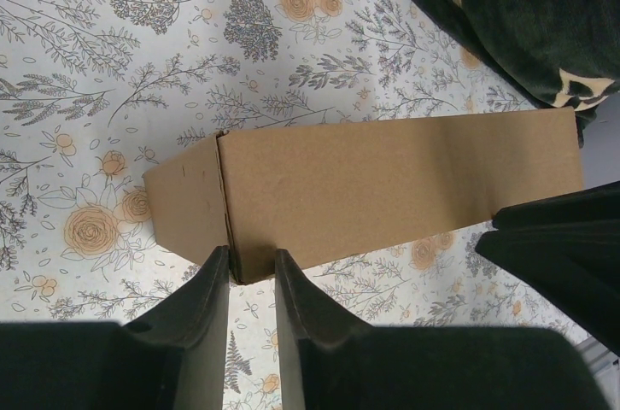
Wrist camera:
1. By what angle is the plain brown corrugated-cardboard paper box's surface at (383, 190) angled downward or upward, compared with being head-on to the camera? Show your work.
Normal (right, down, forward): [0.53, -0.02, -0.85]
Result: up by 4 deg
